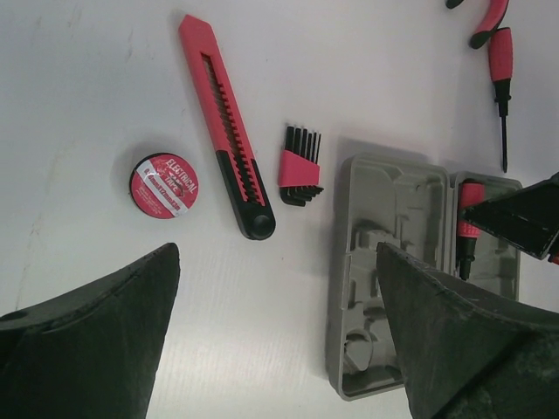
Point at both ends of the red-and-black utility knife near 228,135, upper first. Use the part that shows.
189,14 and 262,239

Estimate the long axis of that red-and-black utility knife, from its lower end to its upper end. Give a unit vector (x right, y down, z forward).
(-0.30, -0.95, -0.10)

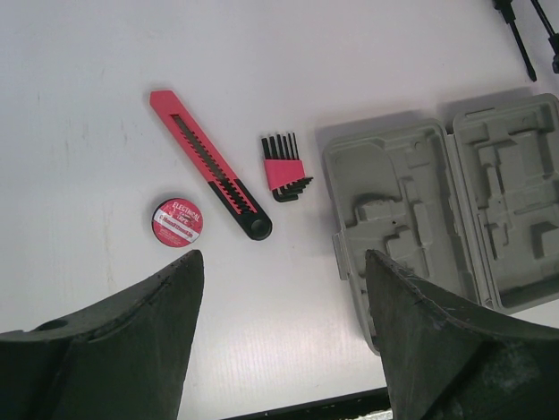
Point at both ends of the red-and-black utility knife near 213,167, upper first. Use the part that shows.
155,90 and 266,237

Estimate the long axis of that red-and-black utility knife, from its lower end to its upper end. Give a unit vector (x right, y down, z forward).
(-0.60, -0.80, 0.00)

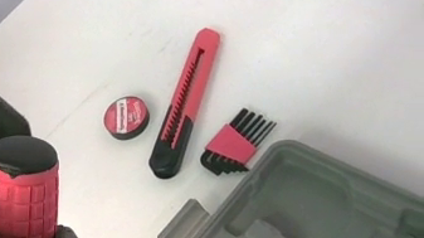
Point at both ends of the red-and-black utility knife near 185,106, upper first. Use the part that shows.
210,29 and 160,178

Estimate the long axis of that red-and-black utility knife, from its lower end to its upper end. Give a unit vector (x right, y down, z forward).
(0.22, -0.80, 0.55)

